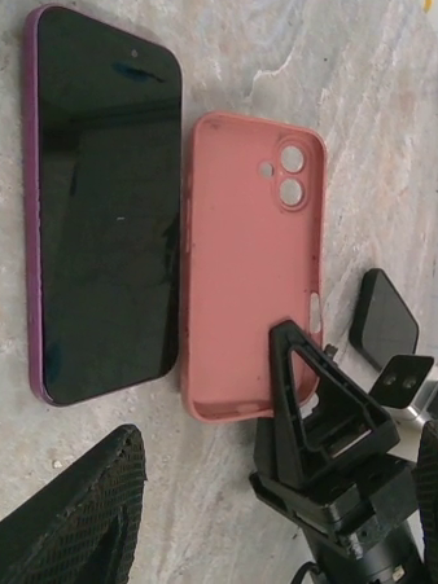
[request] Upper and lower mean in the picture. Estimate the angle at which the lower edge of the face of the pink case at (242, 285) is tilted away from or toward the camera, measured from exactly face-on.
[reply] 4 degrees away
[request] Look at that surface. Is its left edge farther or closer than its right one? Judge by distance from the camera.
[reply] Closer
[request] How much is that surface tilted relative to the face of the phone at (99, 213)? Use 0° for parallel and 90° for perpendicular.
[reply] 25 degrees
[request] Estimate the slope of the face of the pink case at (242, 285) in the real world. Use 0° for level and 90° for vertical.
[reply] 26 degrees
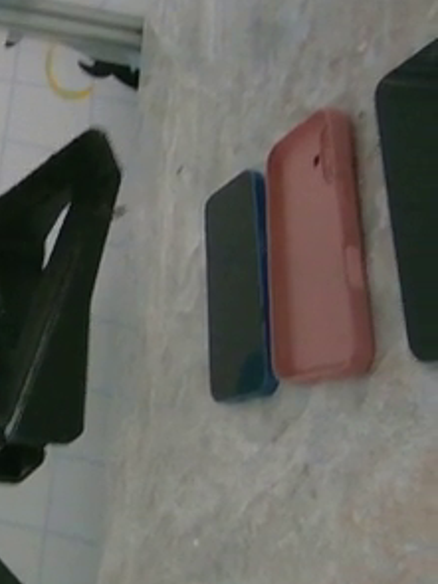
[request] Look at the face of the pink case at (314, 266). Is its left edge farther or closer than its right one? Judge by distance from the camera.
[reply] Farther
